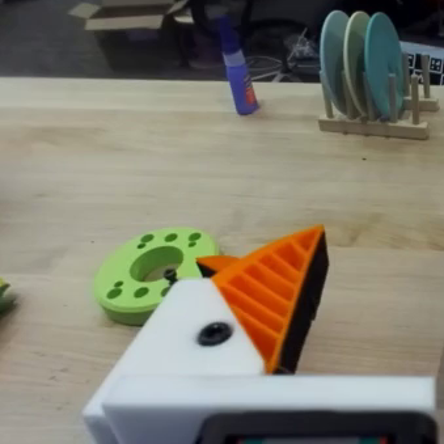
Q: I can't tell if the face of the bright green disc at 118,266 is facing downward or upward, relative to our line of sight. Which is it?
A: up
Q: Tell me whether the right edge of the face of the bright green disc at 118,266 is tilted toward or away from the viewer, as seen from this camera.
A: toward
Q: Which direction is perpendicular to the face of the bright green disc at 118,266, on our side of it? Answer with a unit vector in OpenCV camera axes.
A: [-0.26, -0.75, -0.61]
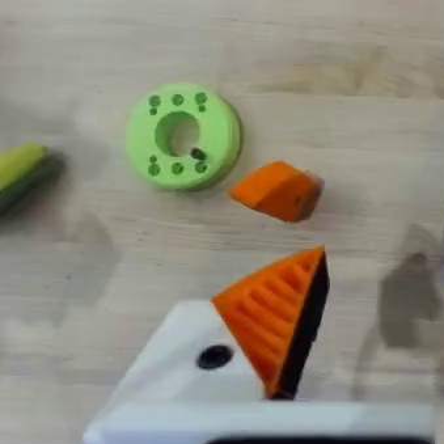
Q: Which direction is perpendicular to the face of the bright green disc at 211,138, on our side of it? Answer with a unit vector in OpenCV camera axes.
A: [-0.41, -0.12, -0.90]
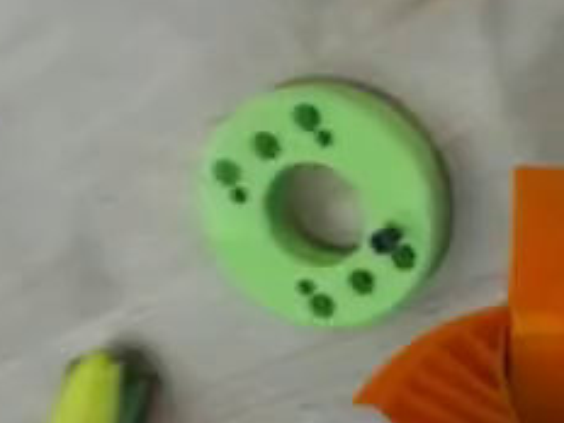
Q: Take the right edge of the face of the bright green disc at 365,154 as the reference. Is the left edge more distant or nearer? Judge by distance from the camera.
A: more distant
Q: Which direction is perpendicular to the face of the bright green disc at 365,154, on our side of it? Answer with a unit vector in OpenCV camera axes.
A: [-0.41, 0.27, -0.87]
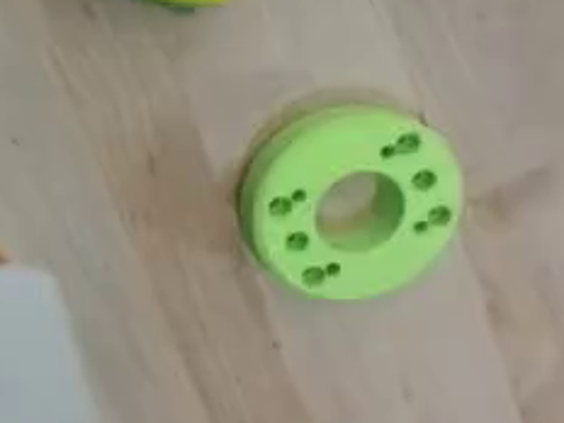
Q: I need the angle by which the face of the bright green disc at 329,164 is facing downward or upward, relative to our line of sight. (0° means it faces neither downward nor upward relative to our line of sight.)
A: down by 19 degrees
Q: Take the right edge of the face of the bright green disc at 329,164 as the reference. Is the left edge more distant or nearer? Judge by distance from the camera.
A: nearer
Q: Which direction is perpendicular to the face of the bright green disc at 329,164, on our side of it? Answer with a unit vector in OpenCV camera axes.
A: [0.43, 0.34, -0.84]
